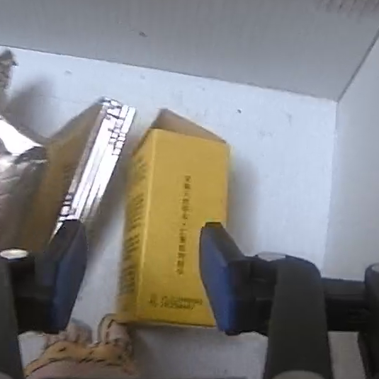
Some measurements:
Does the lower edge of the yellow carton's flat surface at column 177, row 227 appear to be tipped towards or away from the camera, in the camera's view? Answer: Towards the camera
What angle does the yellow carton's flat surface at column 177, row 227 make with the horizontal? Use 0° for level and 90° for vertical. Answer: 12 degrees
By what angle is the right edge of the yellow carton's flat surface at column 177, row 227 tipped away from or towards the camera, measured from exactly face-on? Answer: Away from the camera by 14 degrees
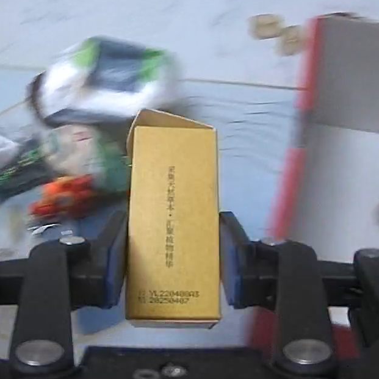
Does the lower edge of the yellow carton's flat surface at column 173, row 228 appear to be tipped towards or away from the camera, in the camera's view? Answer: Towards the camera
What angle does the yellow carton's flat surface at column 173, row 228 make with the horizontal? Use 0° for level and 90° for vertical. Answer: 16 degrees
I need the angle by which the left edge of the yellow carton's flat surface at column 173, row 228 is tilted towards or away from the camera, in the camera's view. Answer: Towards the camera by 4 degrees
